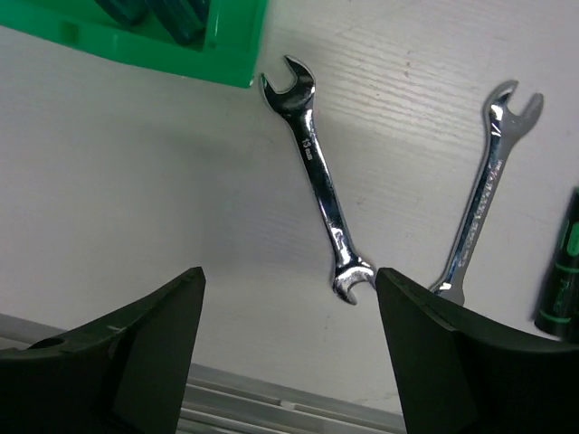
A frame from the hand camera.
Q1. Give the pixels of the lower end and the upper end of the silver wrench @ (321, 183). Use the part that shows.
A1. (360, 302) and (280, 58)

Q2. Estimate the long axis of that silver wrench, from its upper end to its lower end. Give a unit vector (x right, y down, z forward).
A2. x=0.33, y=0.89, z=0.32

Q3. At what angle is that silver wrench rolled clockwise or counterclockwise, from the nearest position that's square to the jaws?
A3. Counterclockwise by 21°.

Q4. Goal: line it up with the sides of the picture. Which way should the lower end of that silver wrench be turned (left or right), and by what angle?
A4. Turn it left by 18°.

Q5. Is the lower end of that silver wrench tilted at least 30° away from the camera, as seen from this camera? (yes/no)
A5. No.

